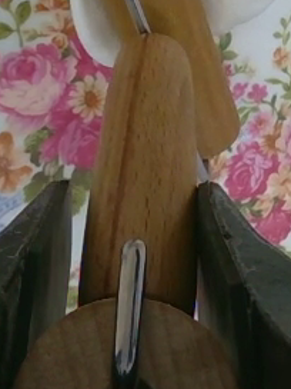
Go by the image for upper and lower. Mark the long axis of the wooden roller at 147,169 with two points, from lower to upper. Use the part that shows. 138,309 and 156,33
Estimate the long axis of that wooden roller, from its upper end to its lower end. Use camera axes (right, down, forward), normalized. x=-0.05, y=0.75, z=-0.66
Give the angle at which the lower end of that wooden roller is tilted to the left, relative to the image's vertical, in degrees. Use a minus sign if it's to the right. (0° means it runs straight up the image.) 4
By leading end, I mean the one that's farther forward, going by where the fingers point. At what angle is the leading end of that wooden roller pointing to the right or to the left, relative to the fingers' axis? 3 degrees right
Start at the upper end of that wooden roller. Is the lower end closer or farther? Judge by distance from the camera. closer
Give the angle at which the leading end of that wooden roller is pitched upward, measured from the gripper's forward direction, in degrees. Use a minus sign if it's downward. -9
